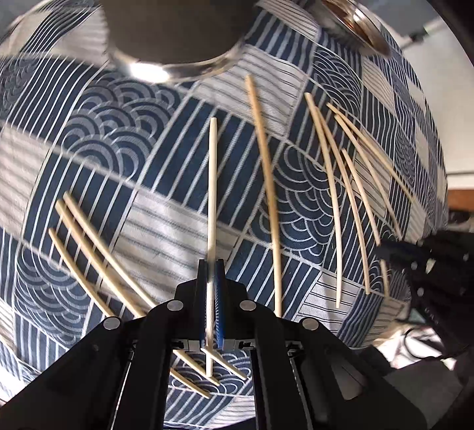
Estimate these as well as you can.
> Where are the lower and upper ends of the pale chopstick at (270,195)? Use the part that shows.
(278,317) and (247,74)
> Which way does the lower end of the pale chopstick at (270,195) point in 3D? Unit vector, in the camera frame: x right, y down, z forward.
(0.12, 0.99, 0.10)
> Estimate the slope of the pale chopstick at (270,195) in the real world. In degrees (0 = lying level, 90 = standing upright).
0°
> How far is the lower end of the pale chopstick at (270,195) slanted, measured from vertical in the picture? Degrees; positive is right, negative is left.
7
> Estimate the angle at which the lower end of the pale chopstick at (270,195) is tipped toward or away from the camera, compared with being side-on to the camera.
away by 2°
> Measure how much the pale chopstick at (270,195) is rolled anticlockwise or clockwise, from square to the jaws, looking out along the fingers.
anticlockwise by 8°
